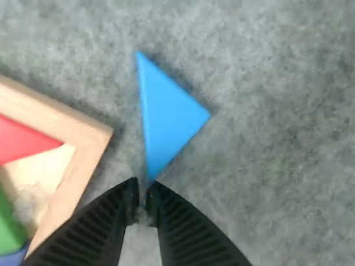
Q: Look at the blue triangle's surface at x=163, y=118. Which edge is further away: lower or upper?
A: Lower
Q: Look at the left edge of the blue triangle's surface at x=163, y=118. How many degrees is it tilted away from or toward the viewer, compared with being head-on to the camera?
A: Toward by 7 deg
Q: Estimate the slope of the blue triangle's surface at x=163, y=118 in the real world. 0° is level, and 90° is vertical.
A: 1 deg
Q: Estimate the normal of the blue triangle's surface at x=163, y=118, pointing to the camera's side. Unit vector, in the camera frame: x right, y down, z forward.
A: [0.15, 0.31, -0.94]
